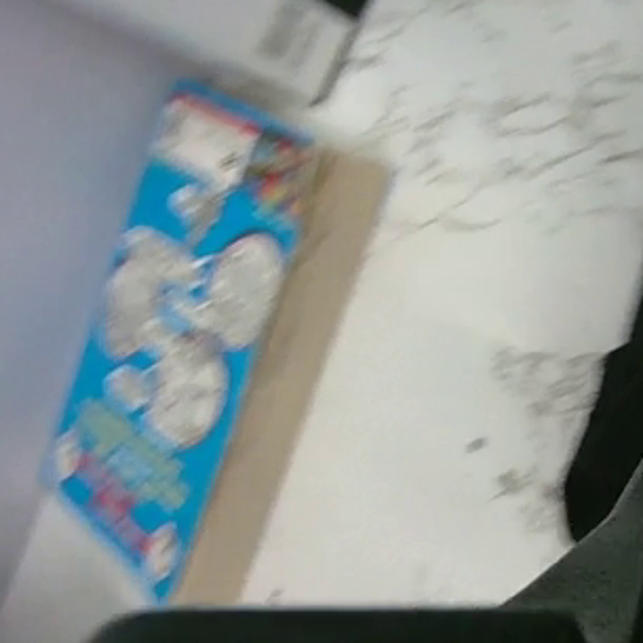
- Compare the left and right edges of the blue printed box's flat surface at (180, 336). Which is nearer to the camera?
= The right edge
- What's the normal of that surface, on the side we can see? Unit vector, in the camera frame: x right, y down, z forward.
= (-0.77, -0.14, -0.62)
